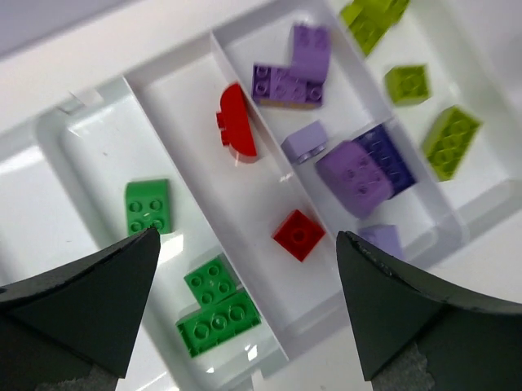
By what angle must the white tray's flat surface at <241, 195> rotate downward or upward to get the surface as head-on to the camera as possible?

Turn it 5 degrees downward

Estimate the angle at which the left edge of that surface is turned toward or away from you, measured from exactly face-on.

2 degrees toward me

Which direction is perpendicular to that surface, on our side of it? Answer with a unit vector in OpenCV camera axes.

x=0.10, y=-0.09, z=-0.99

